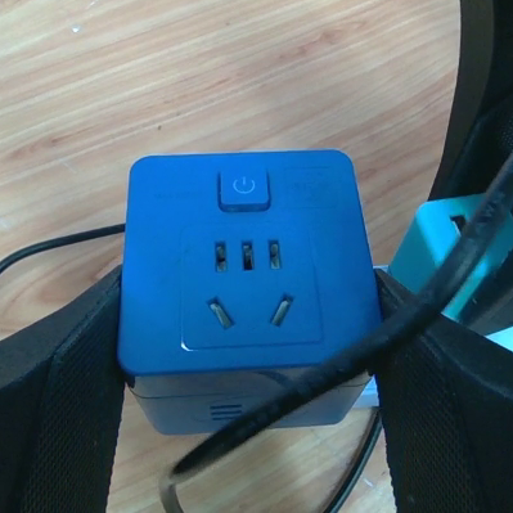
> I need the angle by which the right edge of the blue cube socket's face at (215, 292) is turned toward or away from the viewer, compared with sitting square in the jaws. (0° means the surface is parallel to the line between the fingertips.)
1° away
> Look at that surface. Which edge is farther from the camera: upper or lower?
Upper
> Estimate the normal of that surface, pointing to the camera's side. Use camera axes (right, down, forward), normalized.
(0.03, -0.48, -0.88)
